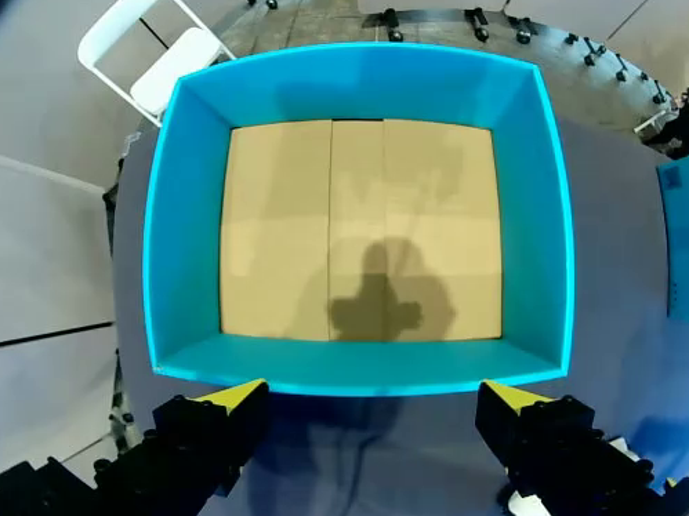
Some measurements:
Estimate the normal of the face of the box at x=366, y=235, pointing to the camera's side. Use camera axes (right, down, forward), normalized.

[-0.10, -0.06, -0.99]

